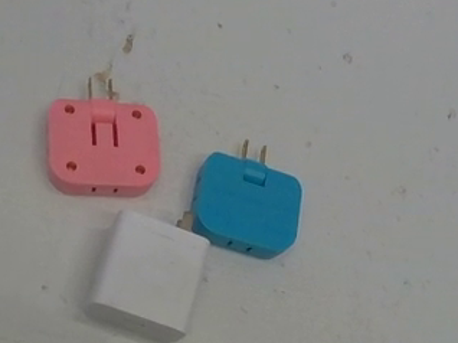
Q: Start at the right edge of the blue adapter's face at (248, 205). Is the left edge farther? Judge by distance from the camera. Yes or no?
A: No.
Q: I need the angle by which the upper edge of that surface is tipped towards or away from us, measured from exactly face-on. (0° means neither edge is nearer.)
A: 24 degrees away from us.
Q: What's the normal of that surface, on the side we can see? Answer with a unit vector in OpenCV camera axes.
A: [0.36, -0.43, -0.83]
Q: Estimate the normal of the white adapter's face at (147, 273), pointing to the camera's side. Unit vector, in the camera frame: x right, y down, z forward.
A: [0.35, -0.44, -0.83]
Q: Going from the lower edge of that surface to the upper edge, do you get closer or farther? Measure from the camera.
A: Farther.
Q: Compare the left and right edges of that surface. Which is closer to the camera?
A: The left edge.
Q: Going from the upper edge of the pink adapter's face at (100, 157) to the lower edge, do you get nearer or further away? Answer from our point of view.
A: Nearer.
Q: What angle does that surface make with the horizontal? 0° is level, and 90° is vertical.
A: 1 degree.
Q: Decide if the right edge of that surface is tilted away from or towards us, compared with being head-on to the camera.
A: Away from us.
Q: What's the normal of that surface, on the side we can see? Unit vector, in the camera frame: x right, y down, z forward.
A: [0.35, -0.43, -0.83]
